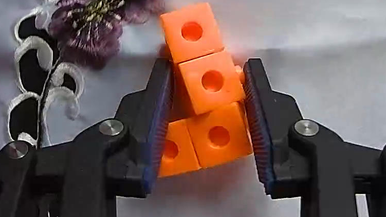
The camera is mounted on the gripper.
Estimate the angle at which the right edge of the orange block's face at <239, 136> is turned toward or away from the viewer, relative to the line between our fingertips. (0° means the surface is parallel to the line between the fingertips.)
1° away.
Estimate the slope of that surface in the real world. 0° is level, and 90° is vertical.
8°.
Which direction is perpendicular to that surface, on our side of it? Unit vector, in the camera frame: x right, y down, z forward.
x=-0.02, y=0.00, z=-1.00
